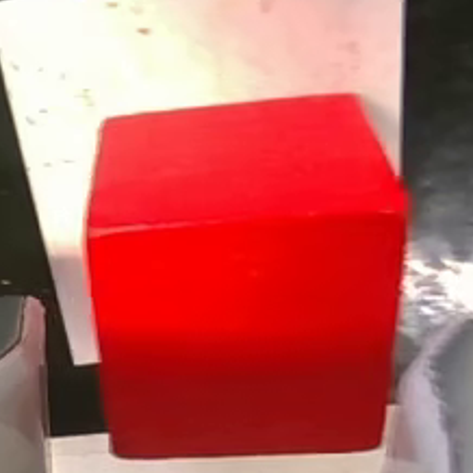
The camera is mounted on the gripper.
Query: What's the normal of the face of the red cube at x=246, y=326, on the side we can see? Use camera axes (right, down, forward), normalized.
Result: (0.07, 0.43, -0.90)
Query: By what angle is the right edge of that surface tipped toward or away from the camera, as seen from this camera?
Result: away by 5°
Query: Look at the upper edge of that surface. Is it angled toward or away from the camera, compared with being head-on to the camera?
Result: toward
